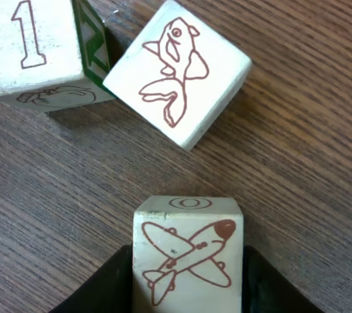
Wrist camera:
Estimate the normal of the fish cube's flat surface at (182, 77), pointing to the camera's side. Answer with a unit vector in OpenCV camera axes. x=-0.10, y=0.01, z=-0.99
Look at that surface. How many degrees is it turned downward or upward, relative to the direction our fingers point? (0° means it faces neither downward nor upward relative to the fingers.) 24 degrees upward.
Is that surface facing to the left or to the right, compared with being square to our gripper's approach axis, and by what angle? 3 degrees to the left.
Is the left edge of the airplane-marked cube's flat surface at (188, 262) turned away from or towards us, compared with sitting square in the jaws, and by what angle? 1 degree away from us.
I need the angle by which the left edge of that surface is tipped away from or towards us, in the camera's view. 2 degrees away from us.
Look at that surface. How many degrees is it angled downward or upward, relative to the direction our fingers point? 25 degrees upward.
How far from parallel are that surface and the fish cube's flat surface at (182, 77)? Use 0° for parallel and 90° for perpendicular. 2 degrees.
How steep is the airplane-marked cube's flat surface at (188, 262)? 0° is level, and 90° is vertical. 2 degrees.
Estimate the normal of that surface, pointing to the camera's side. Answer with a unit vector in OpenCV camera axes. x=-0.08, y=0.00, z=-1.00
